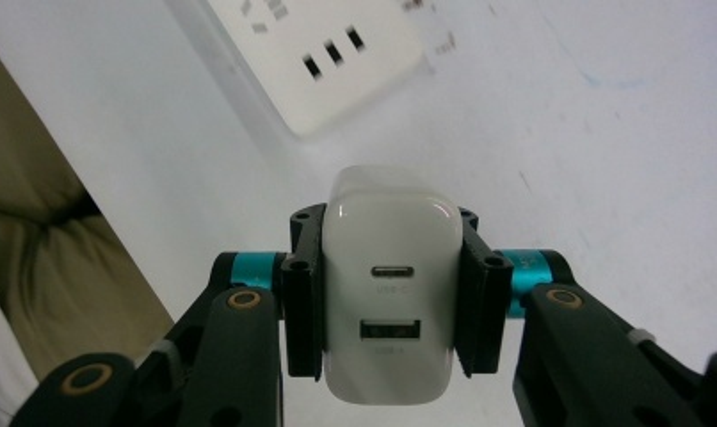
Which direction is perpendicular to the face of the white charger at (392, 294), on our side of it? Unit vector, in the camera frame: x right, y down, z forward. x=0.02, y=0.24, z=-0.97
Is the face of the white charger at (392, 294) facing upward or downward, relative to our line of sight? Down
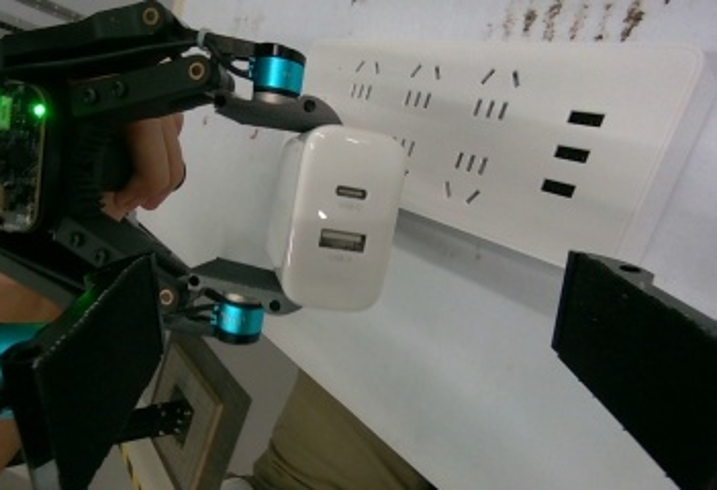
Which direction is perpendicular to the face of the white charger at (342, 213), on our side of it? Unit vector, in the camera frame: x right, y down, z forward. x=0.18, y=0.20, z=-0.96
